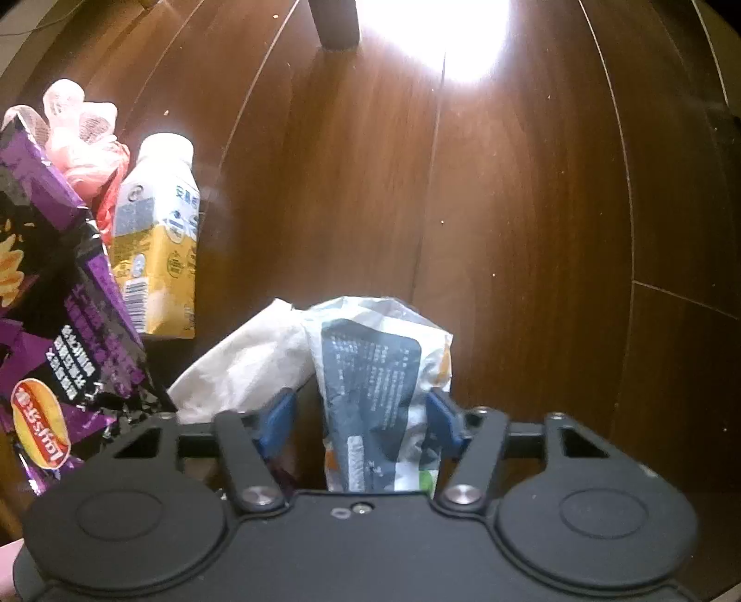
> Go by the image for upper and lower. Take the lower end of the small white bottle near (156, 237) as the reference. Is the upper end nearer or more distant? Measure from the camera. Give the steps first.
Ends: upper (161, 133); lower (163, 341)
Axis, lower to upper (right, down, forward): (-0.16, -0.98, 0.08)
Result: more distant
